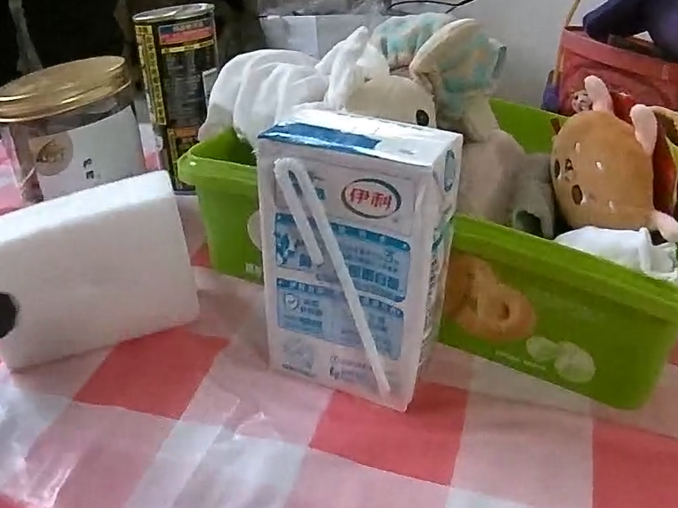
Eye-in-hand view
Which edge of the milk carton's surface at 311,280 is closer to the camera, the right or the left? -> The right edge
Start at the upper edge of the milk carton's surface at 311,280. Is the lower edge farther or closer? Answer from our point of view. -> Farther
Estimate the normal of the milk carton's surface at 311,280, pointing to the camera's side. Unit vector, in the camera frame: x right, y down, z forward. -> [-0.38, 0.43, -0.82]
